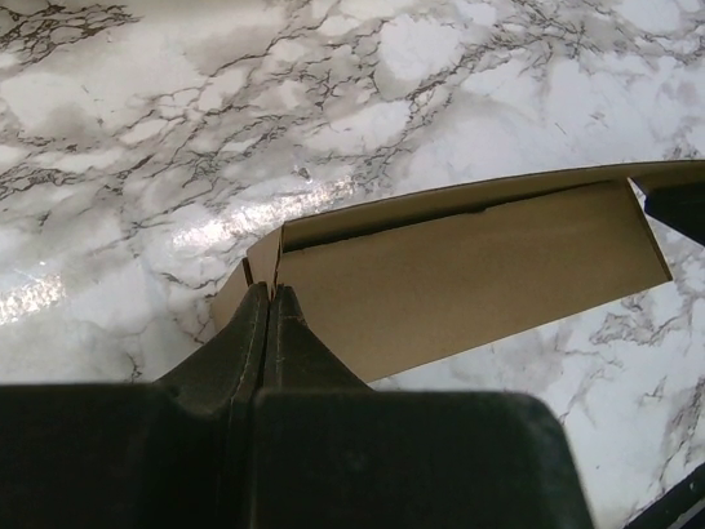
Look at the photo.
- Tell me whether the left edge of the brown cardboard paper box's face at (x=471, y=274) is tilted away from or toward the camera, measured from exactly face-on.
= Toward the camera.
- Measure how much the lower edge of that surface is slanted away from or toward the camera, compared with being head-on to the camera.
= Toward the camera by 7°.
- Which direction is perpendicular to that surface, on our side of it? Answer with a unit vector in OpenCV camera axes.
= (0.31, -0.12, -0.94)
